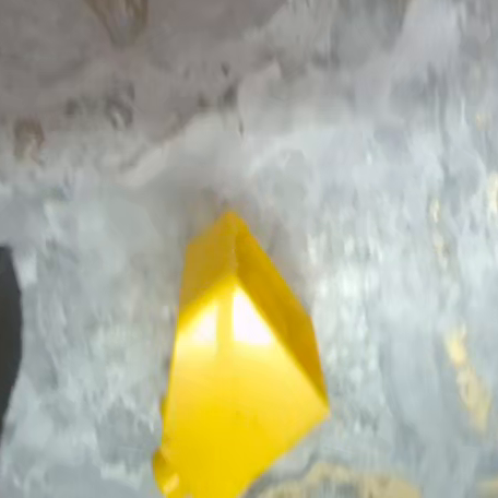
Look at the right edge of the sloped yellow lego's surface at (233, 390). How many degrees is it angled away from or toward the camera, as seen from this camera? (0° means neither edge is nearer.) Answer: 0°.
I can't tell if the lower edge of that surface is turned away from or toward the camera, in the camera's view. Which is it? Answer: Away.
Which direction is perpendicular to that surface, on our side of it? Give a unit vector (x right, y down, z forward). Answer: [0.02, 0.42, -0.91]
